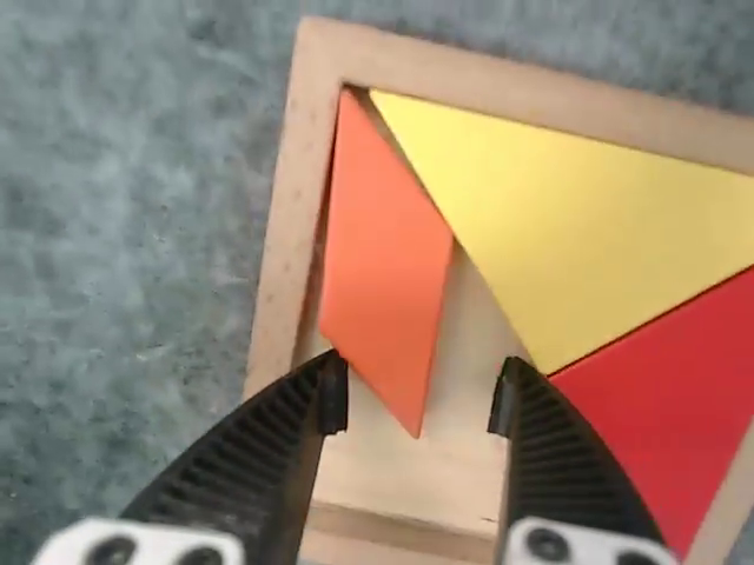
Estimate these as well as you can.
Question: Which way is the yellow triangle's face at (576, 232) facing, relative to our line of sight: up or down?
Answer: down

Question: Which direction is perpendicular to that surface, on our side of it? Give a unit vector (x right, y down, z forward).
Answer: (-0.11, 0.26, -0.96)

